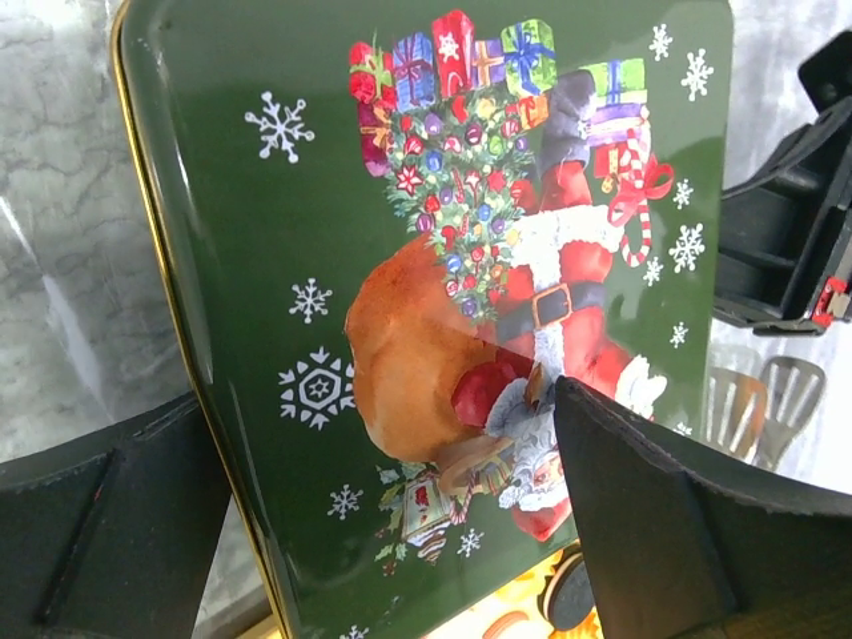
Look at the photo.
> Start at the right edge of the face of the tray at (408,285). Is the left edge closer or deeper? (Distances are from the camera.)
Closer
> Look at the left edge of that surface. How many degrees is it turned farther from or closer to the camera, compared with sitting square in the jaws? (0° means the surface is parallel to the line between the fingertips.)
30° closer
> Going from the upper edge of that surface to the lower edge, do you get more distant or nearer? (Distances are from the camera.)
More distant
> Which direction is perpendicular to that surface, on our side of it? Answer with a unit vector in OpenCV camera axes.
(0.50, 0.23, -0.83)
